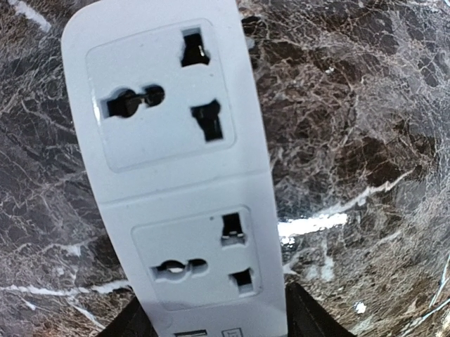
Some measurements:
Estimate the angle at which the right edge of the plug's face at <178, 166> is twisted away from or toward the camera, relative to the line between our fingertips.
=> 4 degrees away
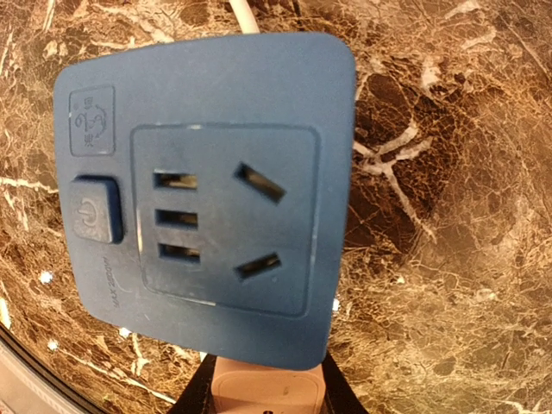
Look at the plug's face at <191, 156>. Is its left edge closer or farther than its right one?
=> farther
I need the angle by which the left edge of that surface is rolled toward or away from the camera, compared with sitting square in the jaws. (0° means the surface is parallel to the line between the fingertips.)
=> 12 degrees away
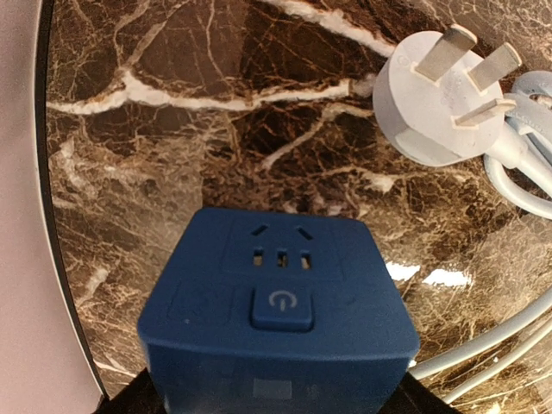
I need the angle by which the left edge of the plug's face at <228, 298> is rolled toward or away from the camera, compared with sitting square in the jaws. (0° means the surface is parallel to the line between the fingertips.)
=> 5 degrees toward
